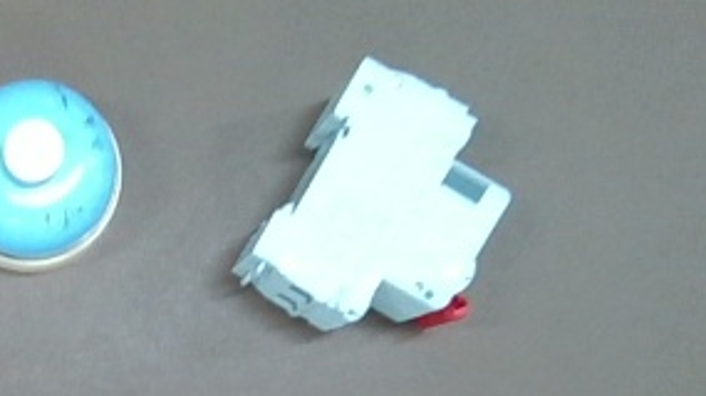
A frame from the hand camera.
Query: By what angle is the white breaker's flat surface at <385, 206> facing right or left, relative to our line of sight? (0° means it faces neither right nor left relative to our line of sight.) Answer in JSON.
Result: {"direction": "right", "degrees": 19}
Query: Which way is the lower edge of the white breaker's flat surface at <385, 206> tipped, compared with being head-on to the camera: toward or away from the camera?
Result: toward
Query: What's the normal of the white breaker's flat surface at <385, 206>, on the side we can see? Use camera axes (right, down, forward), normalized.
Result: x=0.30, y=-0.23, z=-0.93
